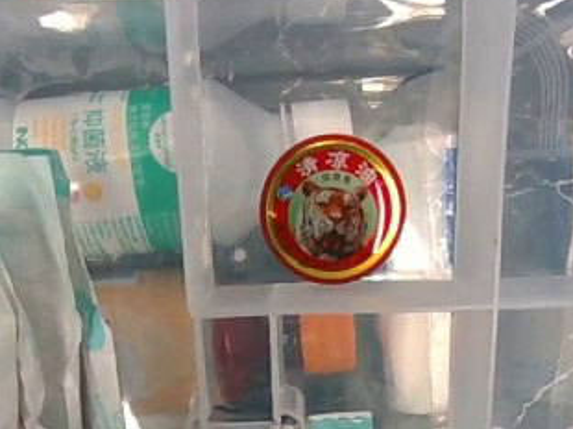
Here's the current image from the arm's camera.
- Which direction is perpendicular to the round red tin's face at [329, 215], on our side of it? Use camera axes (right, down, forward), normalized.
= [-0.01, 0.06, -1.00]
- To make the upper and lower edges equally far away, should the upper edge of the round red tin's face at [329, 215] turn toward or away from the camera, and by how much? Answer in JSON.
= {"turn": "away", "degrees": 4}
